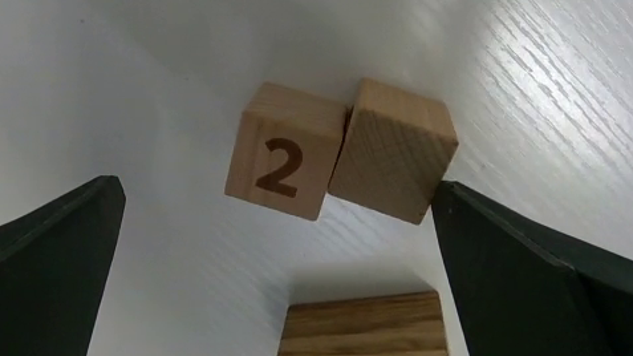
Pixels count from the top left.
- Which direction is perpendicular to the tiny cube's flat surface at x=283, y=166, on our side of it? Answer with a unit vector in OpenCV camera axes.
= [-0.09, 0.42, -0.90]
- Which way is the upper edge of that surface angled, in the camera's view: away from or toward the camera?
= toward
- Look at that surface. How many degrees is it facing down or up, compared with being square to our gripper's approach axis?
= up by 31 degrees
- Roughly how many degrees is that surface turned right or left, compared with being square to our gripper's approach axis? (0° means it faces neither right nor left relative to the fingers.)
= left by 10 degrees
